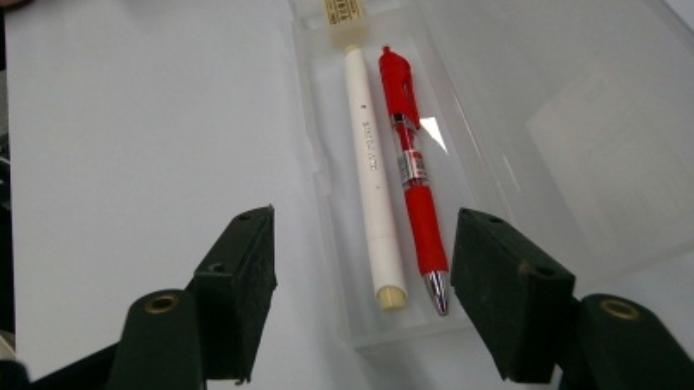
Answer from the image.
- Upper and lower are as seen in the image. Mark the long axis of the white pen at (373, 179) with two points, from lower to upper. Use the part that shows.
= (393, 308) and (351, 45)
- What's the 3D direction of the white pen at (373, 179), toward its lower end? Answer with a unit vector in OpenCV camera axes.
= x=0.10, y=0.87, z=-0.48
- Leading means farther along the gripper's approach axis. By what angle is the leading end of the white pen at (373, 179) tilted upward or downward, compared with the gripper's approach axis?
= 45 degrees up
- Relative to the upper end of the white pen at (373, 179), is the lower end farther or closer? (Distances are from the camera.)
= Closer
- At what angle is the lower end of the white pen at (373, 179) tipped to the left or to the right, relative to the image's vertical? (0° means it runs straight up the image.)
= 9 degrees right
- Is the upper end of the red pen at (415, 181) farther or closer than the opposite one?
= Farther
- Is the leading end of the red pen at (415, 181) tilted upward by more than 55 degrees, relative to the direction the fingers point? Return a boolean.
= False
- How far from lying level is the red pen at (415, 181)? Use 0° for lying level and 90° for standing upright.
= 0 degrees
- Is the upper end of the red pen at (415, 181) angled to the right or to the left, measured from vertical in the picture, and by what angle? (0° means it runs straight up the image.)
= 11 degrees left
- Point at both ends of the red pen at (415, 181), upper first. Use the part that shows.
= (388, 46) and (442, 315)
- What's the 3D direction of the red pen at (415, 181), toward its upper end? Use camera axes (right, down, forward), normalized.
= x=-0.08, y=-0.86, z=0.50
